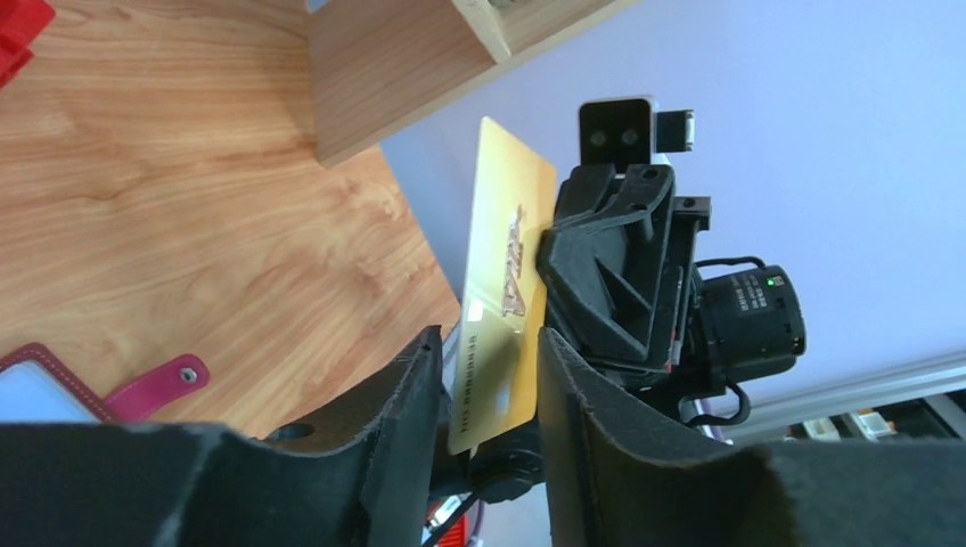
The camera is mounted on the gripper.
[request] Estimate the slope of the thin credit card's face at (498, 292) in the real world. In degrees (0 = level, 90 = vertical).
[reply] 25°
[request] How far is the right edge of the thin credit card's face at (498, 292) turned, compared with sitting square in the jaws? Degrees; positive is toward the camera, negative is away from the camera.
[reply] -58
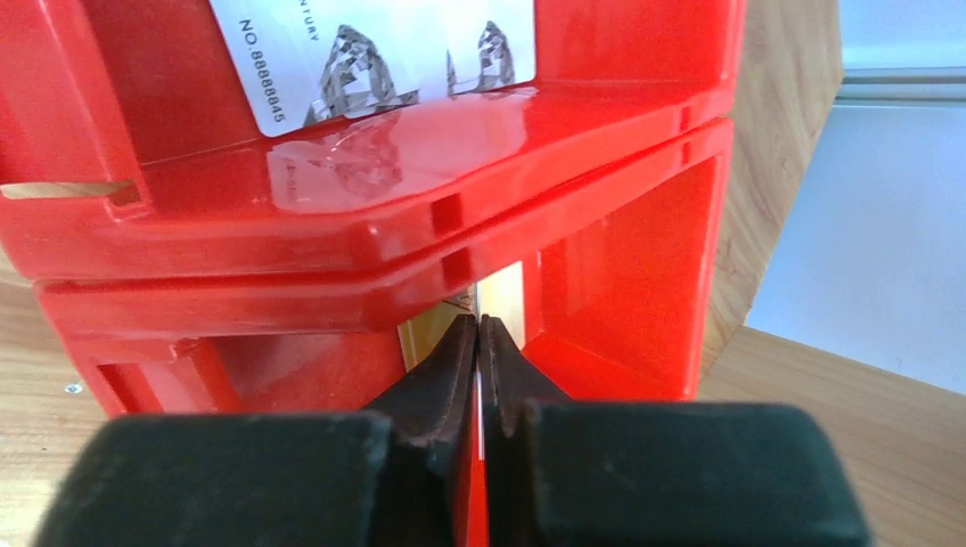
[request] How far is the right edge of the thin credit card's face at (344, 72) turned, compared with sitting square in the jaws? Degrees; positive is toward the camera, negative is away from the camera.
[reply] -44
